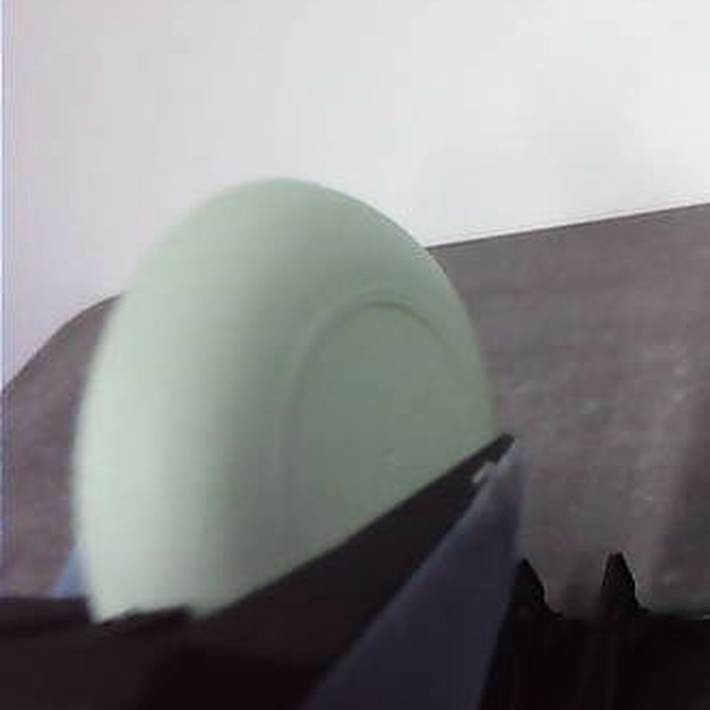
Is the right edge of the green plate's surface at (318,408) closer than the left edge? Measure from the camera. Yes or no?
No

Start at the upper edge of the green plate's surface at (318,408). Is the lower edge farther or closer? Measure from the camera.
Closer

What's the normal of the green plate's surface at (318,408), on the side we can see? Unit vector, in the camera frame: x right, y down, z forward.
(0.77, -0.16, -0.62)

